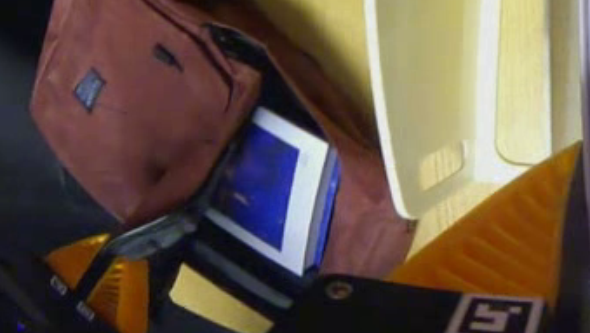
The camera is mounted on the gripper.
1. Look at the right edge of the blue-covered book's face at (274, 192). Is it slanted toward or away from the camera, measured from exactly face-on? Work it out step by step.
Normal (right, down, forward): [-0.61, 0.32, -0.72]
Result: toward
